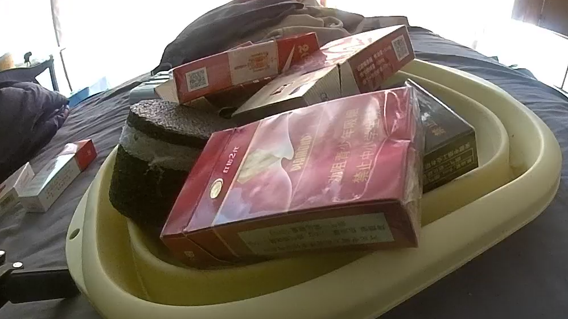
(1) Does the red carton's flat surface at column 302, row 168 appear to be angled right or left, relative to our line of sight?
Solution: left
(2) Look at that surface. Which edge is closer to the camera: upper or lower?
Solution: lower
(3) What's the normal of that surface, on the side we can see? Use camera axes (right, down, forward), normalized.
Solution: (-0.40, -0.74, -0.54)
